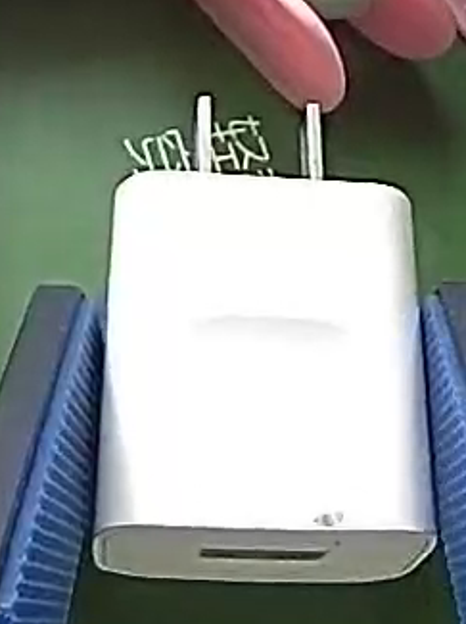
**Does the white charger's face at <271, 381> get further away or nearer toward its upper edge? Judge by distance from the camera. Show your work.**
Normal (right, down, forward): [0.09, -0.44, -0.90]
Result: Further away.

